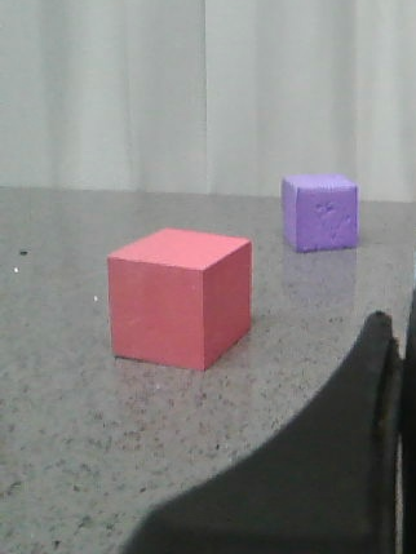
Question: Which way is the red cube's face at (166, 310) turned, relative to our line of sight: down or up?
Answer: Down.

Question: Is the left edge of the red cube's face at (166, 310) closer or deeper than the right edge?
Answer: Deeper.

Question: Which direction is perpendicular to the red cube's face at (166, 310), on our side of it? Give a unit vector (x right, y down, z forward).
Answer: [-0.49, 0.31, -0.82]

